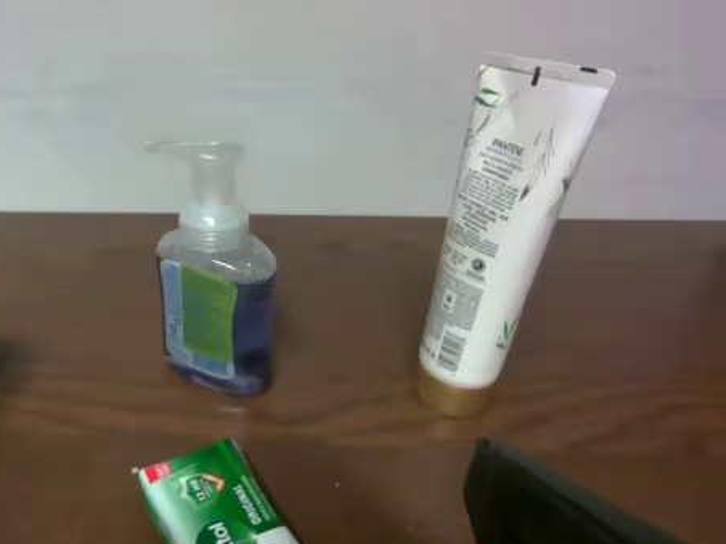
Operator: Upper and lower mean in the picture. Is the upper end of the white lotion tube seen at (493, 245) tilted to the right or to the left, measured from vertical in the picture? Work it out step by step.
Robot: Ends: upper (548, 56); lower (443, 414)
Result: Right
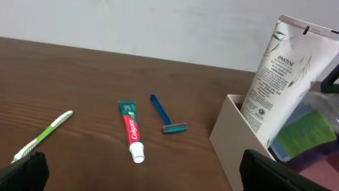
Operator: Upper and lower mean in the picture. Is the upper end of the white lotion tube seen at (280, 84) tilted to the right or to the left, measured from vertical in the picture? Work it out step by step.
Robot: Ends: upper (317, 22); lower (248, 138)
Result: Right
